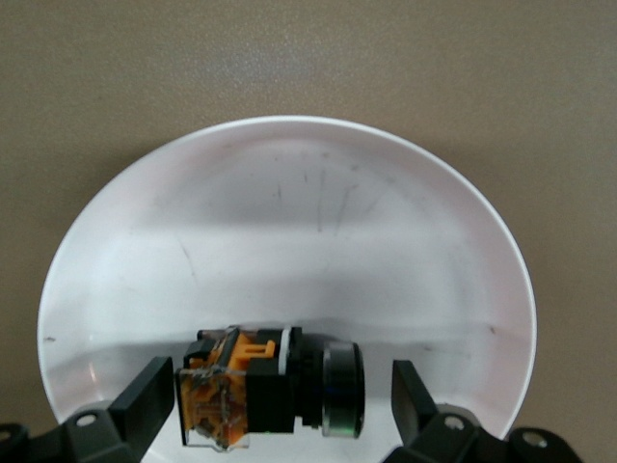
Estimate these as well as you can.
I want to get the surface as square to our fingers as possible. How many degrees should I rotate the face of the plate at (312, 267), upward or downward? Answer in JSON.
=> {"turn": "up", "degrees": 10}
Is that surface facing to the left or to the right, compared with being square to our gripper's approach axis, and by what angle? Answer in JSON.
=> {"direction": "right", "degrees": 2}
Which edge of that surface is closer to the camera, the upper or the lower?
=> Upper
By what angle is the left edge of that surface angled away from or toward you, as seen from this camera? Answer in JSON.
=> {"direction": "toward", "degrees": 3}
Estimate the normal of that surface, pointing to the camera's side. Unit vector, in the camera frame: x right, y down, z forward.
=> x=0.04, y=0.29, z=-0.96
